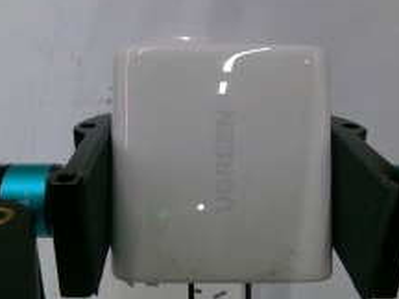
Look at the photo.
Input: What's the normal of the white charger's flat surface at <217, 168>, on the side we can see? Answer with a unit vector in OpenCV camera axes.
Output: (0.02, -0.02, -1.00)
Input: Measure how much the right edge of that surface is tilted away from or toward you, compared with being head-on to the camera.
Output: 4 degrees away
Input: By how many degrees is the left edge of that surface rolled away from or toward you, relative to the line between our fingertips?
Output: 2 degrees away
